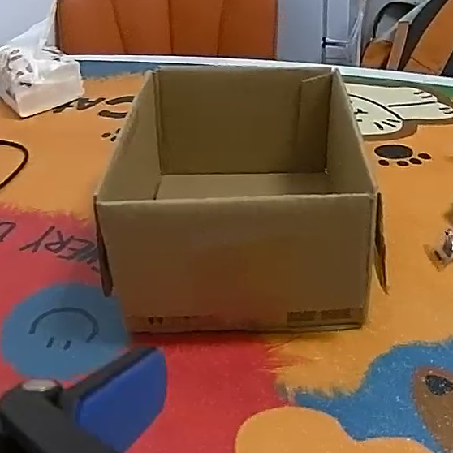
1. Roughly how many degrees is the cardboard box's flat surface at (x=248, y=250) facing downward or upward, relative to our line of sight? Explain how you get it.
Normal (right, down, forward): x=-0.05, y=0.57, z=-0.82
Result: Down by 37°
